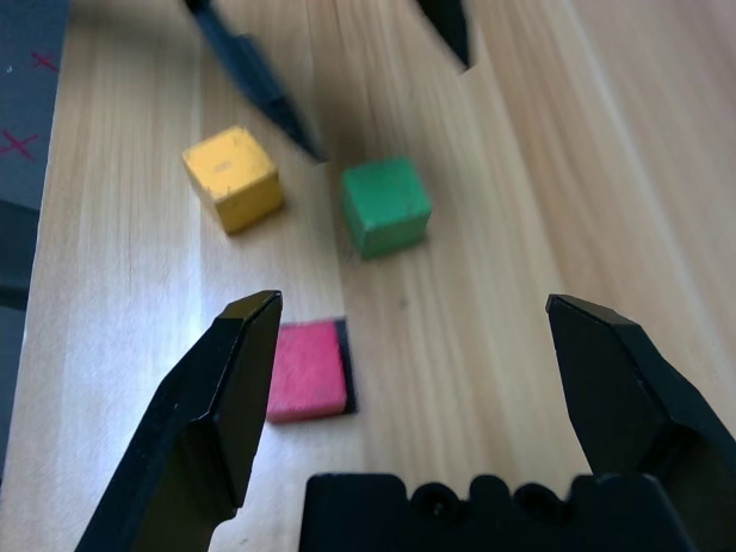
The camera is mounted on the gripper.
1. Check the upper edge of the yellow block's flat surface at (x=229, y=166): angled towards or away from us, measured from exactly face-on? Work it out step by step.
Normal (right, down, forward): x=0.09, y=-0.40, z=-0.91
Result: away
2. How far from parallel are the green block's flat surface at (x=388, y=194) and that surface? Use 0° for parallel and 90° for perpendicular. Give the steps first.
Normal (right, down, forward): x=0.06, y=-0.42, z=-0.90
Other normal: x=0.09, y=-0.40, z=-0.91
Result: 2°
